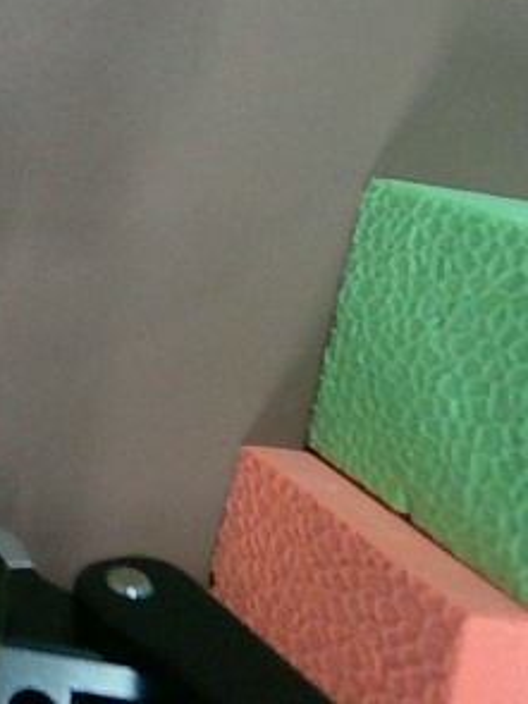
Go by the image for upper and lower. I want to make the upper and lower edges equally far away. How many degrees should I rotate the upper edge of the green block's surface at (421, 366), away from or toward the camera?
turn it toward the camera by 6 degrees
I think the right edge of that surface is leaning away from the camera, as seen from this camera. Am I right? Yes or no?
no
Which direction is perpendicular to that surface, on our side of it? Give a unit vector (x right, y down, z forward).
[-0.82, -0.09, -0.56]
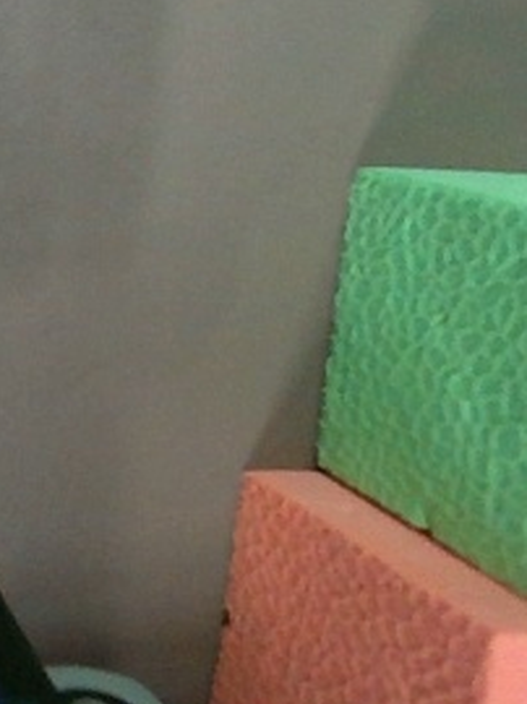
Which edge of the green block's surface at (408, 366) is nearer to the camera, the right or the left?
right
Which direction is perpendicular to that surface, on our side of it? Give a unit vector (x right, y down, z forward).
[-0.84, -0.01, -0.54]
